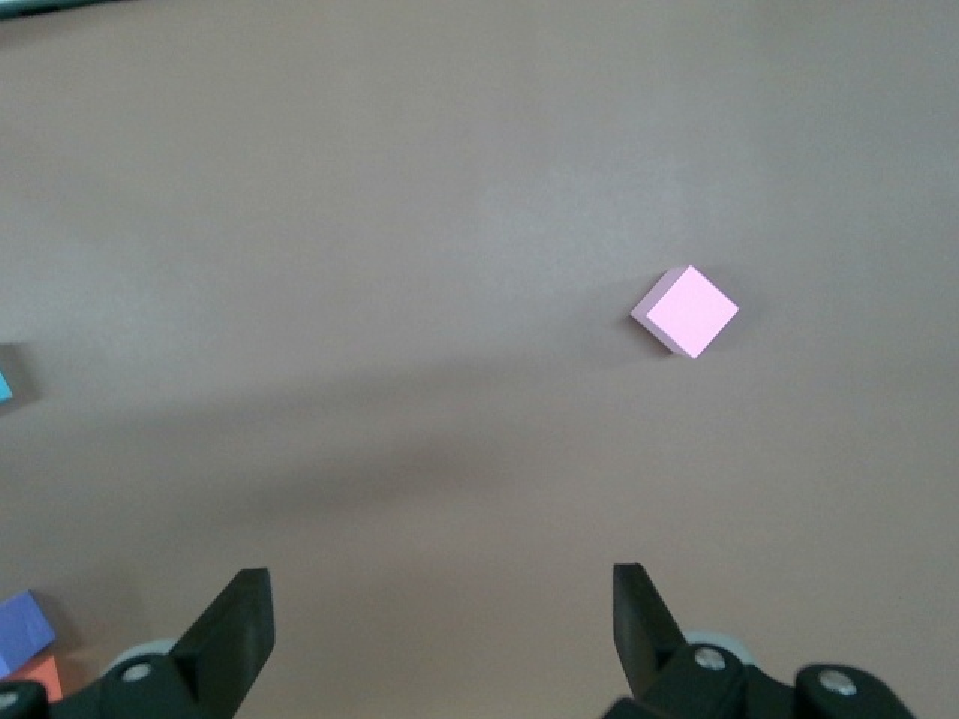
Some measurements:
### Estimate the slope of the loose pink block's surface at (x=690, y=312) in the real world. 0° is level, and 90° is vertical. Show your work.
Normal (right, down, forward): [-0.04, 0.10, -0.99]
Up: [-0.04, 0.11, -0.99]
Result: 1°

